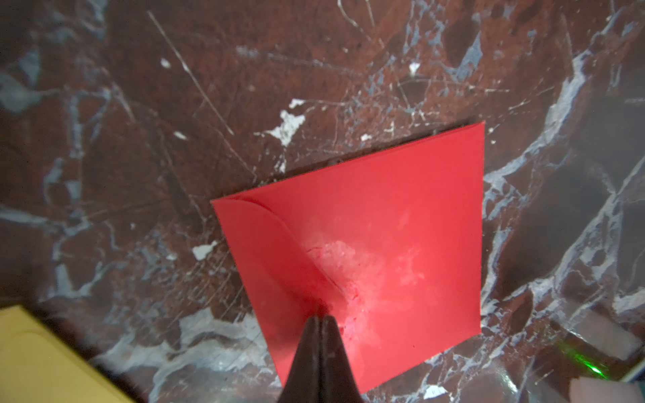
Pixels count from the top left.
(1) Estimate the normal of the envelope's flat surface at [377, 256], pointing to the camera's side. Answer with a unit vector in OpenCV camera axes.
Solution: [0.27, 0.24, -0.93]
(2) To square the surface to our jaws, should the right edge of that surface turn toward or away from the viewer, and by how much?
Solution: Turn it toward the viewer by 15 degrees
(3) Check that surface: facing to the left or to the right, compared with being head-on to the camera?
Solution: To the right
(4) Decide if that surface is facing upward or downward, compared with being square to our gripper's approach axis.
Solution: Upward
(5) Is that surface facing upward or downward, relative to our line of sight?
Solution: Downward
